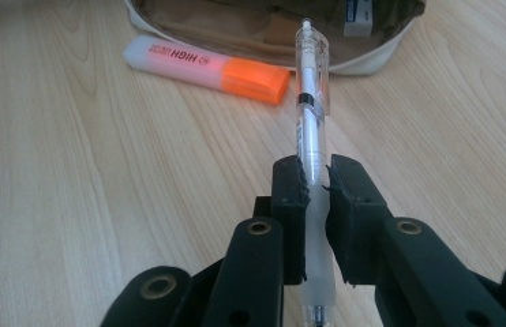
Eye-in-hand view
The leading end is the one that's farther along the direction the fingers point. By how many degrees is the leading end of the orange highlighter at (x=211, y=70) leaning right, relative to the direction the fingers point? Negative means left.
-72
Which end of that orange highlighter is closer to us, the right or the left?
Right.
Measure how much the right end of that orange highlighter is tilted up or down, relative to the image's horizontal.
14 degrees down.
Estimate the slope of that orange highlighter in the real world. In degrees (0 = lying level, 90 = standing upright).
1 degree.
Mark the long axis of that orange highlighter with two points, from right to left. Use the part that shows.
(x=286, y=89) and (x=123, y=47)
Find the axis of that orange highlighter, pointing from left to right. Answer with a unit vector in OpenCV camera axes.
[0.90, 0.30, -0.32]
